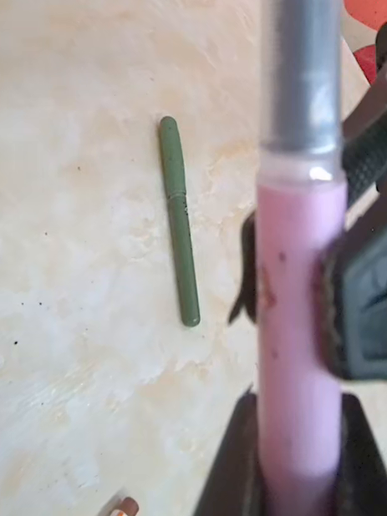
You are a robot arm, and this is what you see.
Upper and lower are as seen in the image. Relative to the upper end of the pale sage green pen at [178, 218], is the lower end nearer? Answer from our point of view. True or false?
True
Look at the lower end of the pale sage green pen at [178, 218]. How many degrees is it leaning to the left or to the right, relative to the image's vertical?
To the right by 6°
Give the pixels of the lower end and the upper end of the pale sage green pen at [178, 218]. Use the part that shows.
[190, 327] and [167, 116]
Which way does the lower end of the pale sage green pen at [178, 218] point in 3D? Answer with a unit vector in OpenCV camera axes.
(0.14, 0.94, -0.30)
